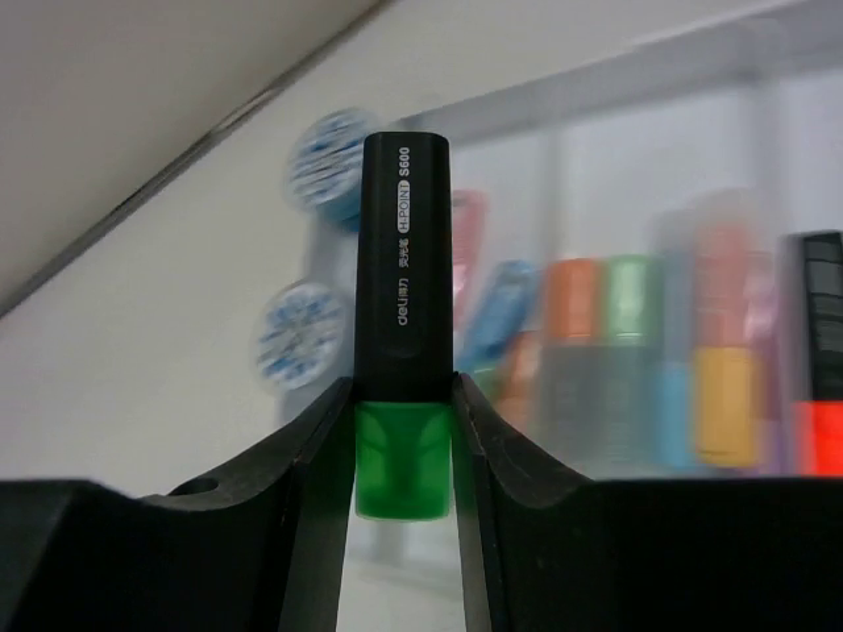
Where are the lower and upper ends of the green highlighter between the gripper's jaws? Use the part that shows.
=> (398, 519) and (405, 132)
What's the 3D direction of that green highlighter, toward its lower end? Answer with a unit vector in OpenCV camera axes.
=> x=-0.01, y=0.97, z=-0.25
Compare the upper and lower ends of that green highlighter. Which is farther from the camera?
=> the upper end
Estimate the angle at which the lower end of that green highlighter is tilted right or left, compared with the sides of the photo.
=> left by 1 degree
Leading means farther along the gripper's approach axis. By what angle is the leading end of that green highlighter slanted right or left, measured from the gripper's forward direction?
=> right by 1 degree
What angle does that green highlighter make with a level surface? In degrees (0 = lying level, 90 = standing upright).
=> 4 degrees
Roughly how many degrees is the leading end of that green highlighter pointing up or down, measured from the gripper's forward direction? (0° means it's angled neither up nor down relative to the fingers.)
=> up by 26 degrees
